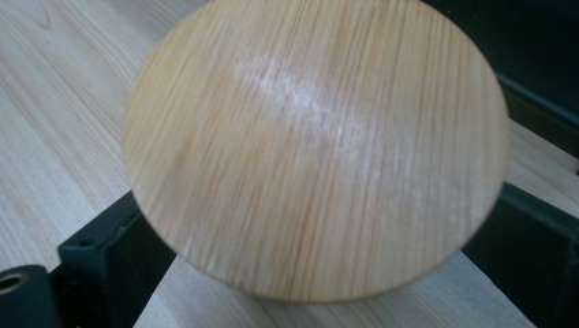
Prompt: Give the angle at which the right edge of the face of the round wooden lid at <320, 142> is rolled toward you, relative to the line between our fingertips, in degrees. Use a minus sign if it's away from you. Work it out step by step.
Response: Normal (right, down, forward): x=-0.04, y=-0.40, z=-0.91
Line between the fingertips: x=1.00, y=0.01, z=0.01
Result: 3

